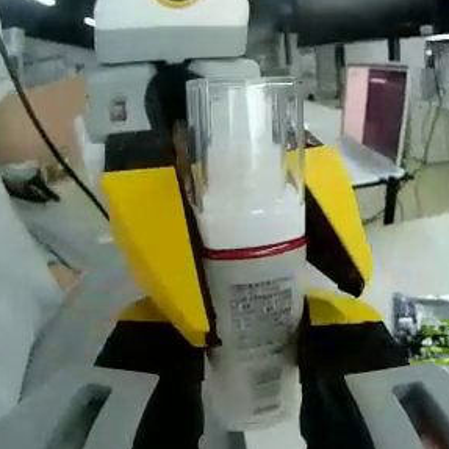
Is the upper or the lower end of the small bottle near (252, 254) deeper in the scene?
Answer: The lower end
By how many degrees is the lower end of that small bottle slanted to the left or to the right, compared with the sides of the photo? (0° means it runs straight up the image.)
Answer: 2° to the right
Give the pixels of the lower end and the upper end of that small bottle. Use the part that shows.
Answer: (259, 429) and (247, 76)
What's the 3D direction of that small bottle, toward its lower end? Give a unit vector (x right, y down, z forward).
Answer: [0.05, 0.92, 0.38]
